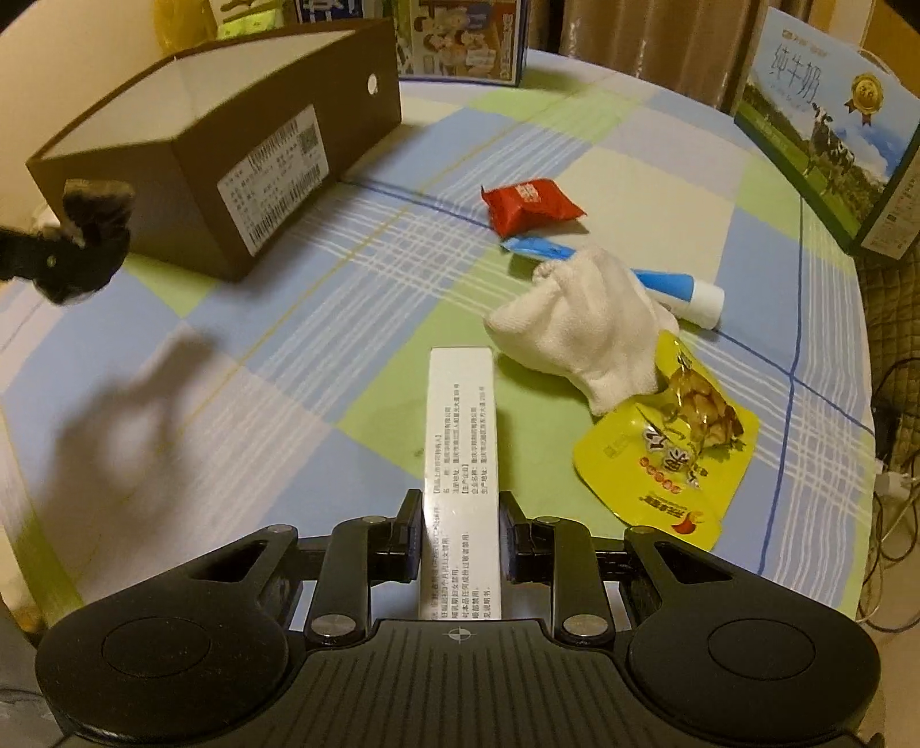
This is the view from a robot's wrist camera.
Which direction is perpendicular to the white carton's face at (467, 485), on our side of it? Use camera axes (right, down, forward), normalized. [-0.03, -0.54, -0.84]
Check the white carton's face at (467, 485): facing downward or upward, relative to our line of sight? Upward
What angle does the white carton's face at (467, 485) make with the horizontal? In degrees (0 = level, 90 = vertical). 2°
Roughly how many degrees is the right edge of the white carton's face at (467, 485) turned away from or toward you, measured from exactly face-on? Toward me by 1°
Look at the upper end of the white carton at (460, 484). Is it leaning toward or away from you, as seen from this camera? Away from me
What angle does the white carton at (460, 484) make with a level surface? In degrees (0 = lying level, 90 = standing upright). 1°
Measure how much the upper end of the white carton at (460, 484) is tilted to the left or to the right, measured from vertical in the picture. 0°
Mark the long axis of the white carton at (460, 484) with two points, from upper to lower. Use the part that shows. (460, 347) and (461, 620)
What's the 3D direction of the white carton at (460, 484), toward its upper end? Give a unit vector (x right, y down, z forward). [0.00, -0.84, 0.54]
